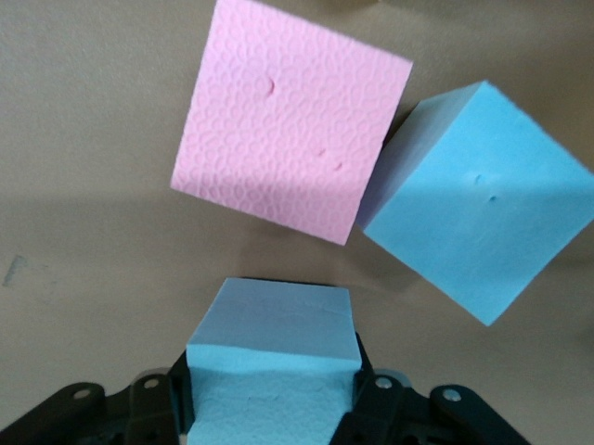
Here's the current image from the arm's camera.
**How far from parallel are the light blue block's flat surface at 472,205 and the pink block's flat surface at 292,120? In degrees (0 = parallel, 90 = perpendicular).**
1°.

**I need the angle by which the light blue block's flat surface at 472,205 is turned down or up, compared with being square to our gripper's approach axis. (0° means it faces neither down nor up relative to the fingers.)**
9° down.

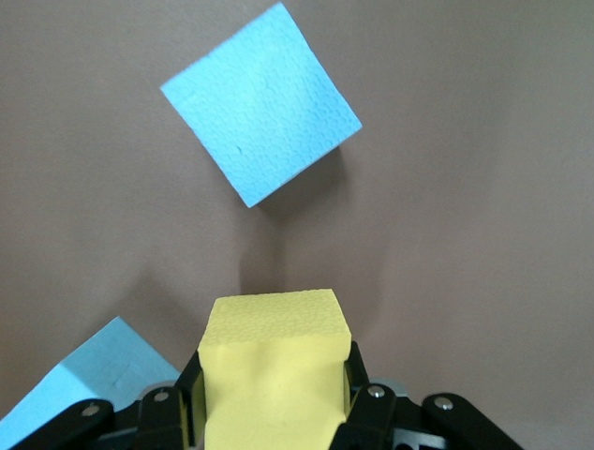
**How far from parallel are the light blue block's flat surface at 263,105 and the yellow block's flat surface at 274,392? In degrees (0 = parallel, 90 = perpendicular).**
4°.

